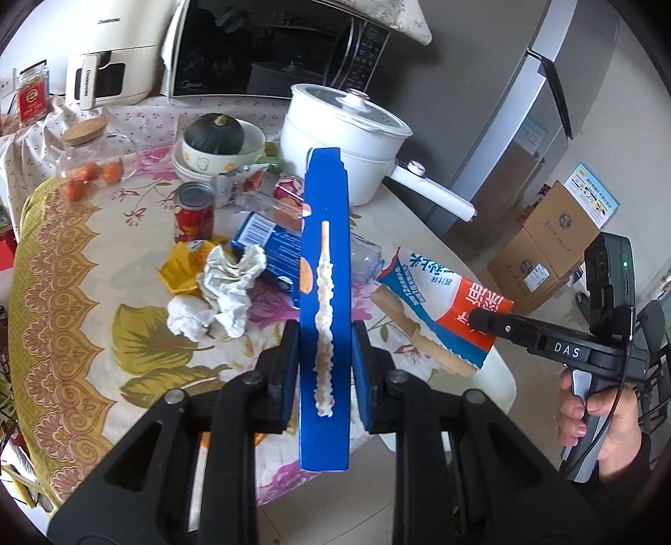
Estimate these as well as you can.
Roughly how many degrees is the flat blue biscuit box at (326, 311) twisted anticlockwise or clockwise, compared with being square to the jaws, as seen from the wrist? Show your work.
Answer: Ends: upper (327, 148); lower (325, 471)
Axis, lower to upper (right, down, forward): (-0.01, -0.96, 0.28)
Fingers: (-0.05, -0.30, 0.95)
Result: 0 deg.
